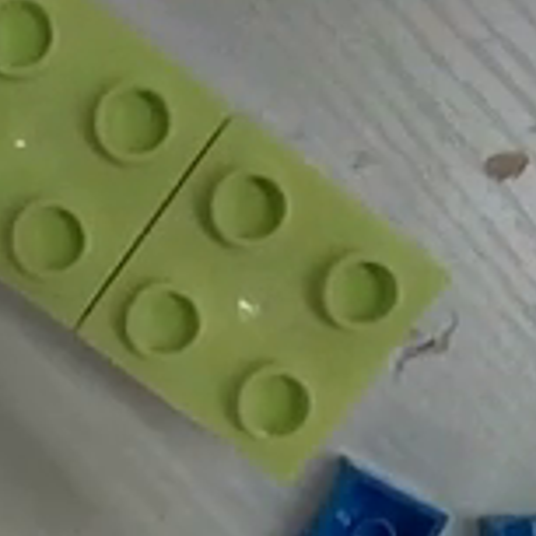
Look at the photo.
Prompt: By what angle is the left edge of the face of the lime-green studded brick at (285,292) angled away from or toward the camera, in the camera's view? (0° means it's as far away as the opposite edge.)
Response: toward the camera by 6 deg

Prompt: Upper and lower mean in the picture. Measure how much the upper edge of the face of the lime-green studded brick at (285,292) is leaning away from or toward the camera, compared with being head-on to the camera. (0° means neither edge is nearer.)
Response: toward the camera by 7 deg

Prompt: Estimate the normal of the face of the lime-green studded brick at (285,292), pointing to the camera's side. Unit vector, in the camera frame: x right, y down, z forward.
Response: (0.09, 0.11, -0.99)

